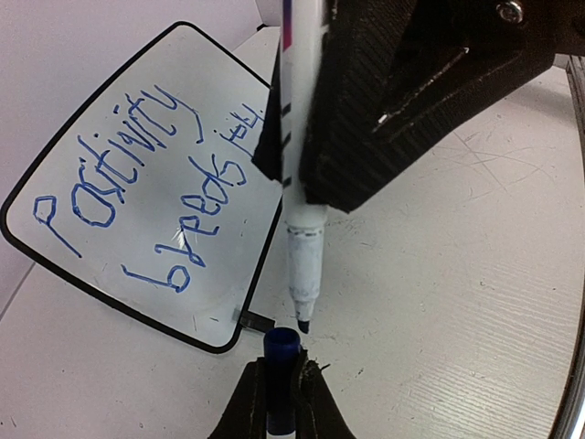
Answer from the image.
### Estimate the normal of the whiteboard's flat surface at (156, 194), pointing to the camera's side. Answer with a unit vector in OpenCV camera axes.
x=0.64, y=-0.26, z=-0.72

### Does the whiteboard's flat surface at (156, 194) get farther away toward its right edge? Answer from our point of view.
Yes

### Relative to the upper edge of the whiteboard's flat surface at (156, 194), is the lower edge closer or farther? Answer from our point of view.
Closer

